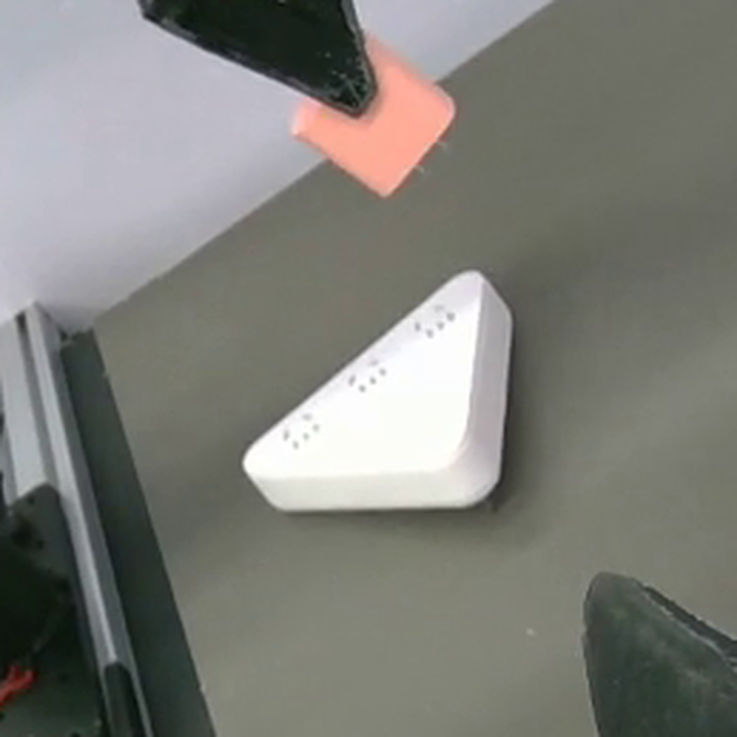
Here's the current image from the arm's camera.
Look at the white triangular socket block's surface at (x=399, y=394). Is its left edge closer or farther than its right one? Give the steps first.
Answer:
Normal (right, down, forward): x=-0.51, y=-0.67, z=-0.54
Result: Farther.
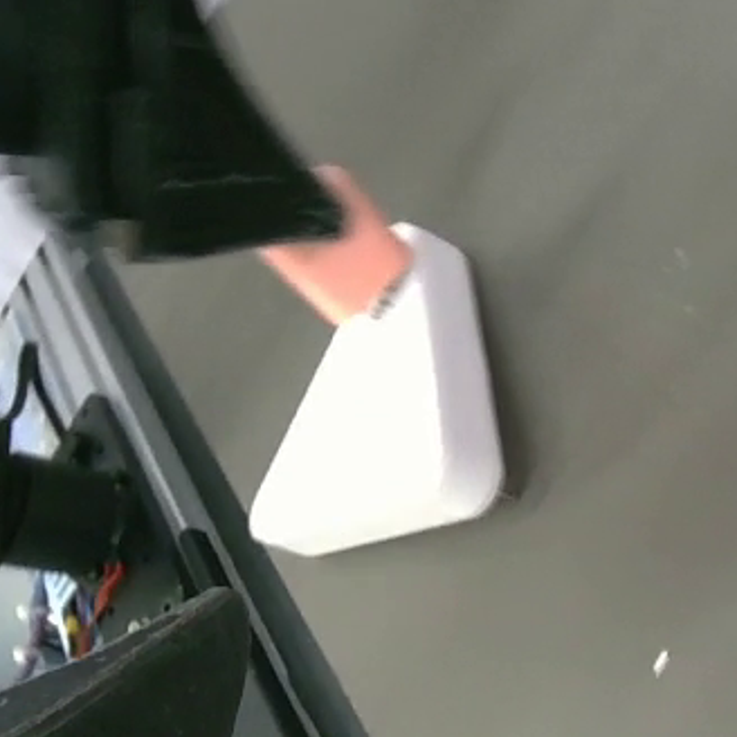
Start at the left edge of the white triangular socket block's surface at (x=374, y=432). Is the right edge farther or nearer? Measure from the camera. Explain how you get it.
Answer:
Normal (right, down, forward): x=-0.76, y=-0.27, z=-0.59
Result: Nearer.
